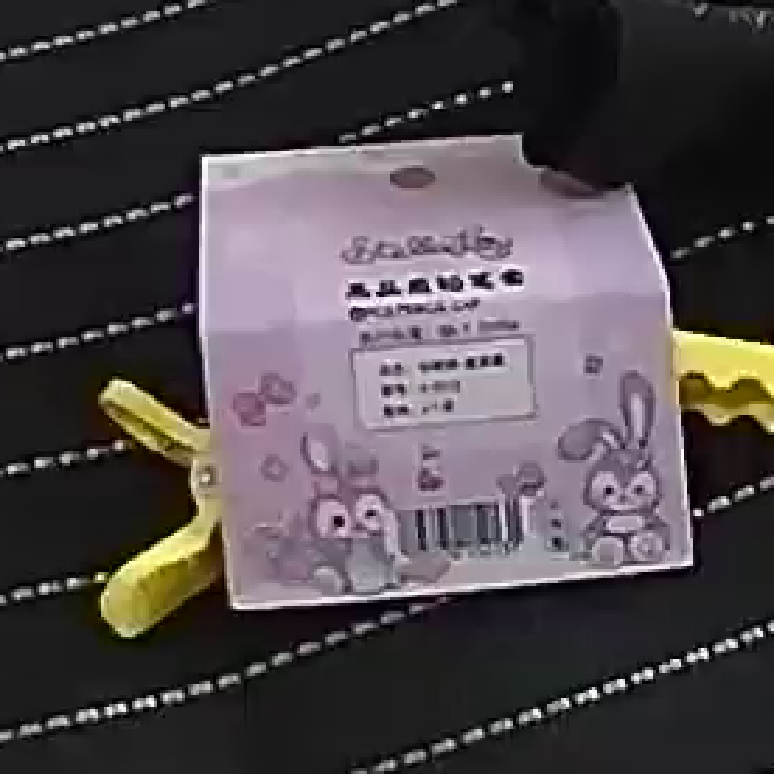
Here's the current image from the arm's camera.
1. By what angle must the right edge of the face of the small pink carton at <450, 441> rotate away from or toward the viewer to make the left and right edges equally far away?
turn it toward the viewer by 4 degrees
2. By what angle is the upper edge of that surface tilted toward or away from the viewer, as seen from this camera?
toward by 9 degrees
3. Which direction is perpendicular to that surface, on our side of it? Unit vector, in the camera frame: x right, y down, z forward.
x=0.03, y=0.13, z=-0.99
